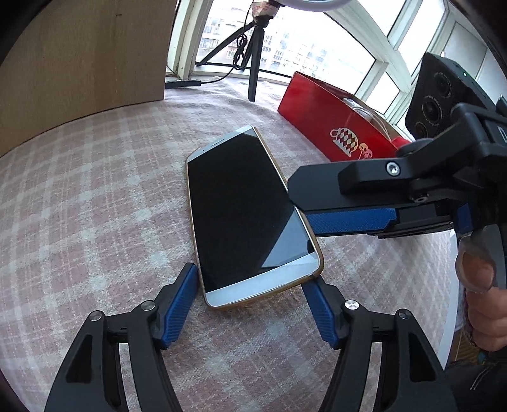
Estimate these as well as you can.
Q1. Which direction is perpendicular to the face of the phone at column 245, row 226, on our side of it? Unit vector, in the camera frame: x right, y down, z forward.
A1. [-0.38, -0.44, -0.81]

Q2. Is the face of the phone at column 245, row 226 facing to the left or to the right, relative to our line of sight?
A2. Left

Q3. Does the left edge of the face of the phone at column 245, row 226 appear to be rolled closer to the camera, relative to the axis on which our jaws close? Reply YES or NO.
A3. NO

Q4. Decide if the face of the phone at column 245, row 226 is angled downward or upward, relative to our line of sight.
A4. Up

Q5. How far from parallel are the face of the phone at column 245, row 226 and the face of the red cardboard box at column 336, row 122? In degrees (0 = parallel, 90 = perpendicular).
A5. 53 degrees

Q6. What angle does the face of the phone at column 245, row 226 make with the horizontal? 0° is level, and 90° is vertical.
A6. 42 degrees

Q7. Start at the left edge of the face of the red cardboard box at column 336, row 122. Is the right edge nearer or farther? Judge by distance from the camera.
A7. Nearer

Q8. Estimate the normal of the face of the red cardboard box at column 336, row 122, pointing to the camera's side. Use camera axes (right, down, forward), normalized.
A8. [-0.80, 0.29, -0.52]

